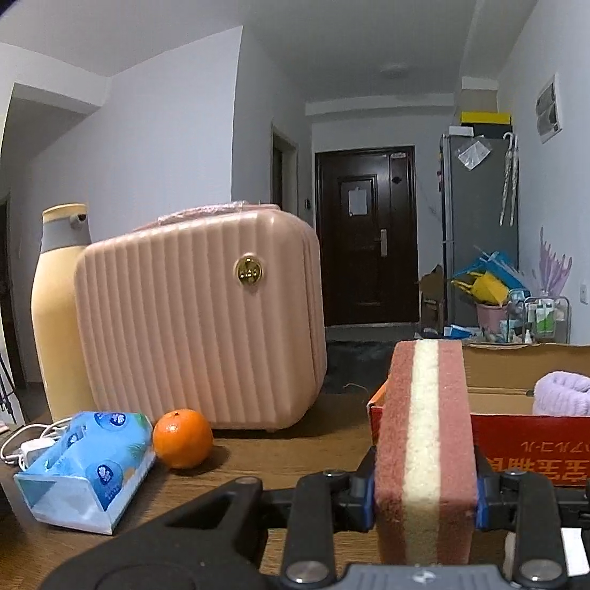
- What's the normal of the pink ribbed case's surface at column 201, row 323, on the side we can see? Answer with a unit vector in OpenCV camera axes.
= (-0.24, 0.12, -0.96)
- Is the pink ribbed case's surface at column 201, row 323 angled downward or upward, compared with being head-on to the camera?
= downward
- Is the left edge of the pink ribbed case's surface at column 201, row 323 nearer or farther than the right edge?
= farther
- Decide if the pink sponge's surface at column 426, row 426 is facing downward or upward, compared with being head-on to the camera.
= upward
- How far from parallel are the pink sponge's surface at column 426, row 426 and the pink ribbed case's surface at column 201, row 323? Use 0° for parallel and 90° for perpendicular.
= 73 degrees
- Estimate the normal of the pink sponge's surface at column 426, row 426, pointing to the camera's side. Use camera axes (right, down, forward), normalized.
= (-0.15, -0.92, -0.37)
